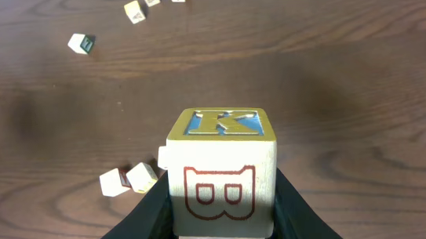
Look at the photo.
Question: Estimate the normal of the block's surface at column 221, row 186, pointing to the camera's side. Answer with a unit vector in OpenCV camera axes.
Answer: (-0.06, 0.27, -0.96)

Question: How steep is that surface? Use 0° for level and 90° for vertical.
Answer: 36 degrees

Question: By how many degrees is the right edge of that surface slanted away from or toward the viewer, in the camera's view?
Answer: 2 degrees toward

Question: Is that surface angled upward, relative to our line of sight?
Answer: no

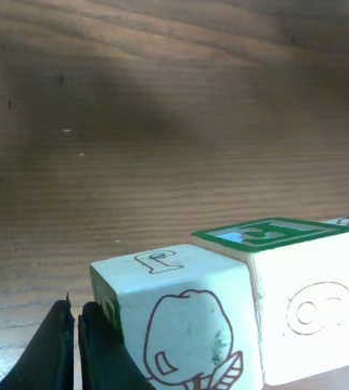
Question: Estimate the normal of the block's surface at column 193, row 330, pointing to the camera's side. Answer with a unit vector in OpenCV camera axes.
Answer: (0.46, 0.03, -0.89)

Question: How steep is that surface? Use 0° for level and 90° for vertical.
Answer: 11 degrees

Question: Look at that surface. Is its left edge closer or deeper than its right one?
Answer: closer

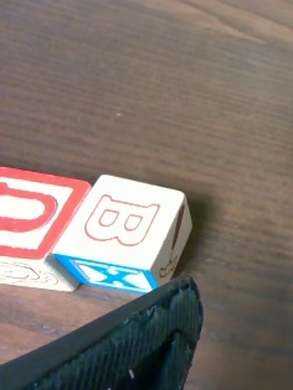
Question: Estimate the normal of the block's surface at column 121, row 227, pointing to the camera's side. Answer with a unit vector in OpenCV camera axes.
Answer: (-0.15, -0.50, -0.85)

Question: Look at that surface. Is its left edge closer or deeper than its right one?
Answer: deeper

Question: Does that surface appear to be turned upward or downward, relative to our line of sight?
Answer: up

